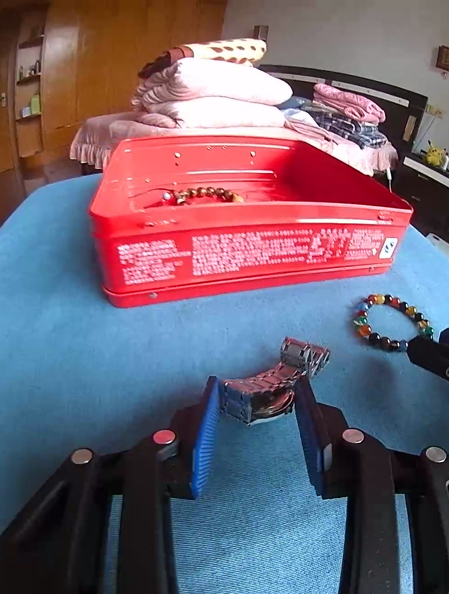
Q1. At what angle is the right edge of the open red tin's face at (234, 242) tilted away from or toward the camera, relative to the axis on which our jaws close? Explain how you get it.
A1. Normal (right, down, forward): x=0.25, y=0.66, z=-0.71
Line between the fingertips: x=0.99, y=0.00, z=-0.10
Result: Away from the camera by 19°

